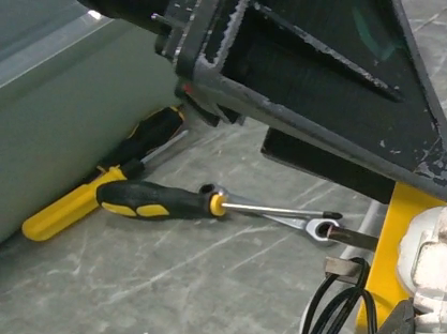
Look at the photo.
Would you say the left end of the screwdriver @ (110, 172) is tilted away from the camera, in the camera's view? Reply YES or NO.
NO

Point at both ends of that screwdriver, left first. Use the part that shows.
(31, 240) and (180, 111)

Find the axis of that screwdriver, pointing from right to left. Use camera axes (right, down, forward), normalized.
x=-0.63, y=0.69, z=-0.35

